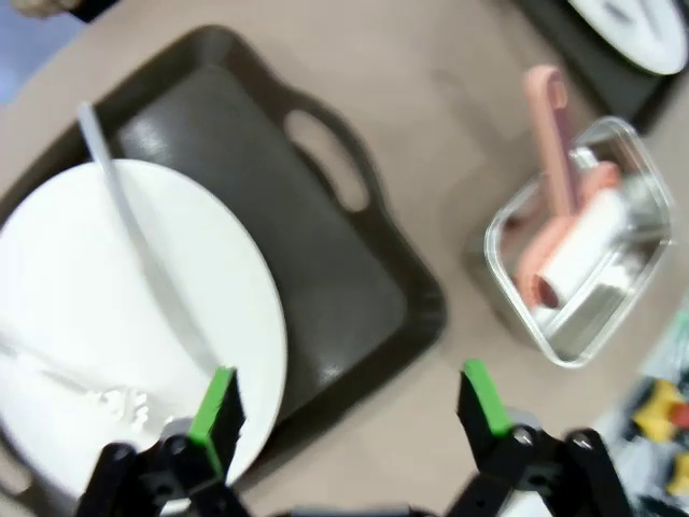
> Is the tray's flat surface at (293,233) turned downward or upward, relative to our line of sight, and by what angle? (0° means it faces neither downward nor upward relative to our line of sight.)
up by 7 deg
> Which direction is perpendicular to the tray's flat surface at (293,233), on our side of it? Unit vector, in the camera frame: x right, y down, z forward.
[0.11, -0.05, -0.99]
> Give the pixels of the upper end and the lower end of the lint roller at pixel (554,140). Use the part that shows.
(537,66) and (566,215)
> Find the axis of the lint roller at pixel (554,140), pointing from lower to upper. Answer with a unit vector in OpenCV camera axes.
[-0.46, -0.65, -0.60]
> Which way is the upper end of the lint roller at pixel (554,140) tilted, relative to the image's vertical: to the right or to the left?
left
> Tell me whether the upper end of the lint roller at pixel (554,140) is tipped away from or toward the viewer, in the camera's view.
toward
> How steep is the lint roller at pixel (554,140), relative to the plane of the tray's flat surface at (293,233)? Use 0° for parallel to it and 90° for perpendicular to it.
36 deg
